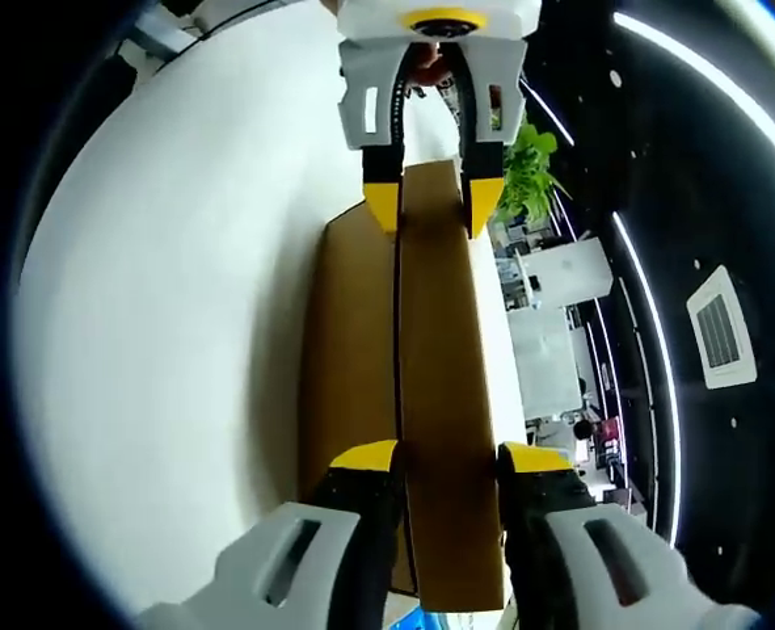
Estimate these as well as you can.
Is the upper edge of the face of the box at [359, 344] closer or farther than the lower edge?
Farther.
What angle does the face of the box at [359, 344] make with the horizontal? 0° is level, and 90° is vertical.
86 degrees.
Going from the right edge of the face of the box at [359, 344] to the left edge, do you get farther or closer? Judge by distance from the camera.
Farther.
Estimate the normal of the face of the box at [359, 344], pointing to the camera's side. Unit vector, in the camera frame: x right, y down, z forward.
x=-0.65, y=-0.37, z=-0.66
